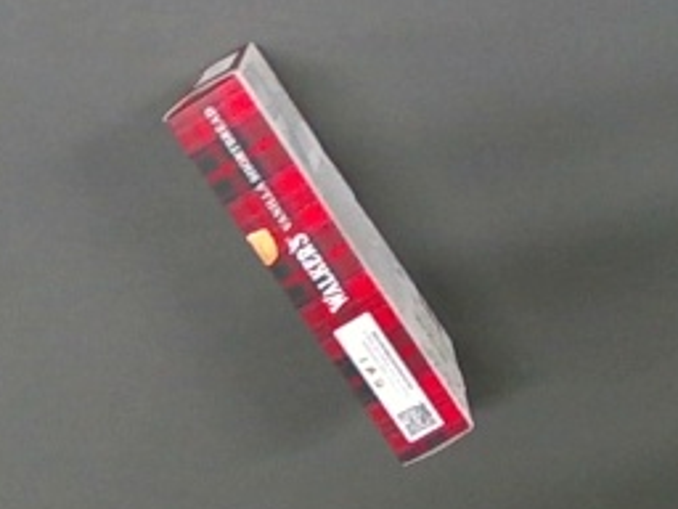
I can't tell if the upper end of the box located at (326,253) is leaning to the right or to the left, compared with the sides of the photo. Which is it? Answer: Left.
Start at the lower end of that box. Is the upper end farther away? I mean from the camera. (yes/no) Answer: No.
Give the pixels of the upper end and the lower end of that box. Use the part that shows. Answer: (205,69) and (449,441)
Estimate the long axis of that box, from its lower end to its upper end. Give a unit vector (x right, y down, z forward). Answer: x=-0.52, y=-0.80, z=-0.31
